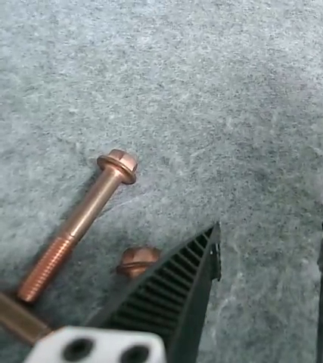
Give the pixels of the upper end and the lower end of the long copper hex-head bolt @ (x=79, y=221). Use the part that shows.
(x=127, y=153) and (x=24, y=300)
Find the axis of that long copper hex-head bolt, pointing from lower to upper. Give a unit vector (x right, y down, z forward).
[0.47, -0.80, 0.37]
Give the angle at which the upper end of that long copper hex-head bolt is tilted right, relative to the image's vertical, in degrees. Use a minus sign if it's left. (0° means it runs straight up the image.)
35
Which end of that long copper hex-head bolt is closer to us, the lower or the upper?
the lower end
